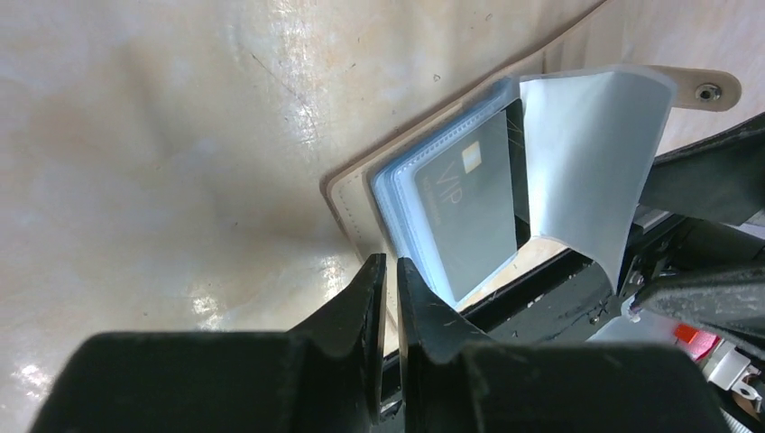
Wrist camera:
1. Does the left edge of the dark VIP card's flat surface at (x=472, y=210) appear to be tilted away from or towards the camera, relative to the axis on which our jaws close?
Towards.
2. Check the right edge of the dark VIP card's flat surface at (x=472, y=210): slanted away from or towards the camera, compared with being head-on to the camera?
Away.
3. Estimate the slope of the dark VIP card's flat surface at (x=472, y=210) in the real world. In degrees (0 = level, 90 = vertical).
2°.
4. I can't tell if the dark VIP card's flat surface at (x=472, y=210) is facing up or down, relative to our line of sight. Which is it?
Down.
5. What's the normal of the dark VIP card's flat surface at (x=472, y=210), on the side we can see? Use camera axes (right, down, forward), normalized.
[0.54, 0.42, -0.73]
